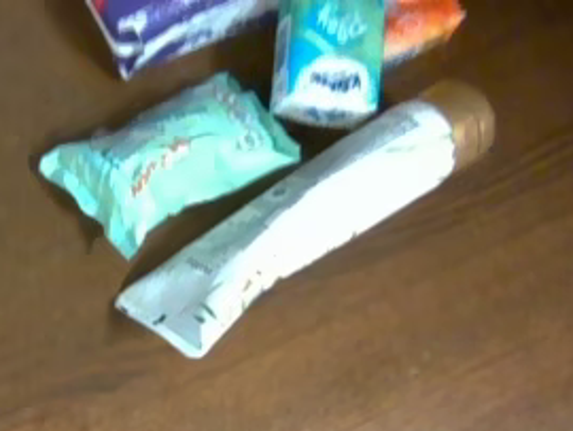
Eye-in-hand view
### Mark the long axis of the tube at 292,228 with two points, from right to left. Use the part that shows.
484,97 and 136,335

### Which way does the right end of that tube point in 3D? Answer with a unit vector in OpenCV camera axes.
(0.74, -0.50, 0.45)

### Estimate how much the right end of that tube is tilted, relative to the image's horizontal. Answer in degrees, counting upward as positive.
34

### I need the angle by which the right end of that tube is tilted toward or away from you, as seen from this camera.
28° away from me

